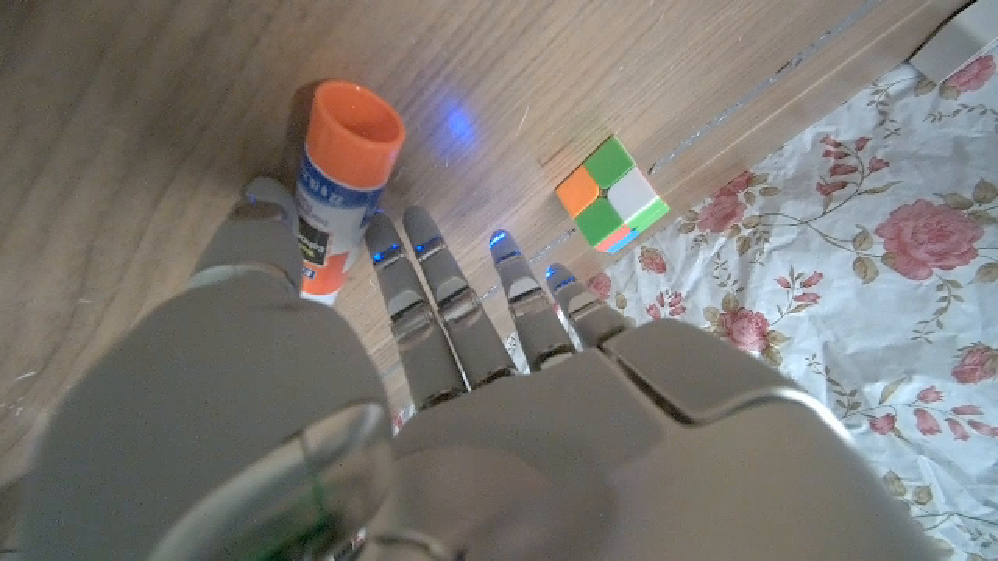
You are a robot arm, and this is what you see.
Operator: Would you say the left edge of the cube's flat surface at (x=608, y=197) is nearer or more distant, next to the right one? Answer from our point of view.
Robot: more distant
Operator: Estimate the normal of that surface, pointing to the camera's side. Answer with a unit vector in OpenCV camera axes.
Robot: [-0.55, 0.00, -0.83]
